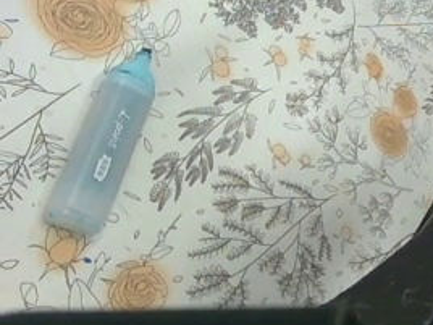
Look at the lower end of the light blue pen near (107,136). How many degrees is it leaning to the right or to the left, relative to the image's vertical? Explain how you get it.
Ends: lower (66,229); upper (145,48)
Result: To the left by 23°.
